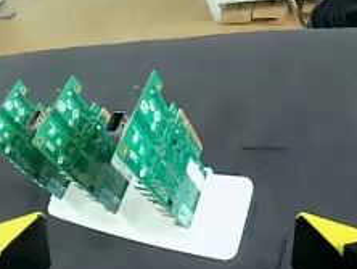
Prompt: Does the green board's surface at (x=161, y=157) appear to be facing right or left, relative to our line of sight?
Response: Right

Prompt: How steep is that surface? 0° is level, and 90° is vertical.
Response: 90 deg

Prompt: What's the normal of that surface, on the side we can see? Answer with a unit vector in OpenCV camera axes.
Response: (0.88, 0.04, -0.48)

